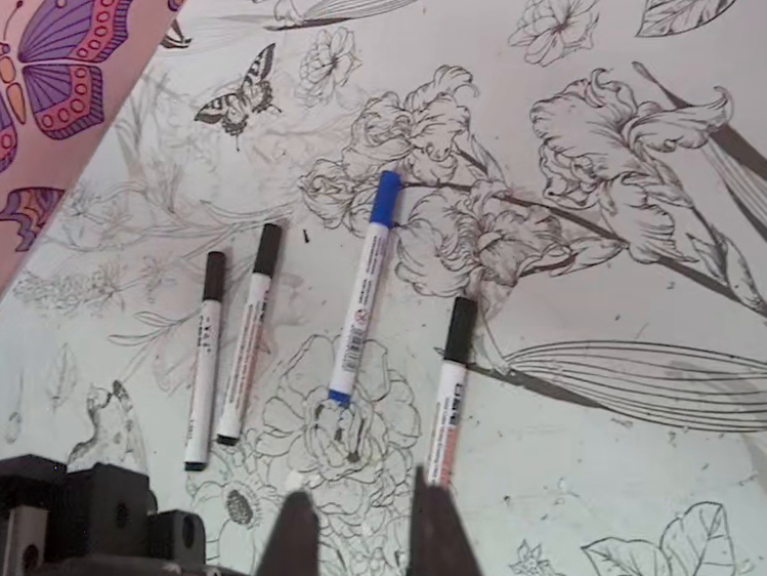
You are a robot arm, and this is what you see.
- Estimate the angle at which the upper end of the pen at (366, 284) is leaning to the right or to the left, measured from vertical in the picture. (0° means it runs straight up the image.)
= To the right by 14°.
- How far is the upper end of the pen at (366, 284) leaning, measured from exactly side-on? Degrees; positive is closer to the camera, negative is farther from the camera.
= -8
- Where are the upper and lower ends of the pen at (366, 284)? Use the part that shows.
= (393, 172) and (337, 403)
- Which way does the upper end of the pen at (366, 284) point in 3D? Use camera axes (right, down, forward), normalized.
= x=0.25, y=-0.96, z=0.13
